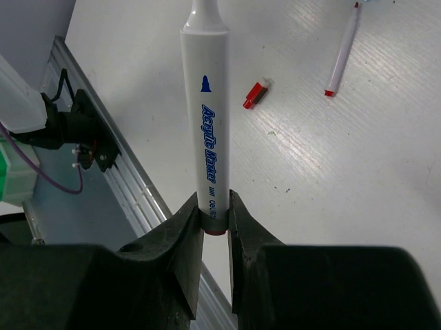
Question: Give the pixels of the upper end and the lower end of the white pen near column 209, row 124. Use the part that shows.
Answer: column 204, row 0 and column 214, row 235

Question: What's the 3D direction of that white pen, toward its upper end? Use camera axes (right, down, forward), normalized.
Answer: x=-0.01, y=-0.73, z=-0.68

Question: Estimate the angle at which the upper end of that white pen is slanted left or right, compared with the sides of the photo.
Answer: Left by 2 deg

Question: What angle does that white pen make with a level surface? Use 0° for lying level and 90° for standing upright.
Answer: 30 deg

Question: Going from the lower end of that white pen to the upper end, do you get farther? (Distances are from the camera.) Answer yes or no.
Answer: No

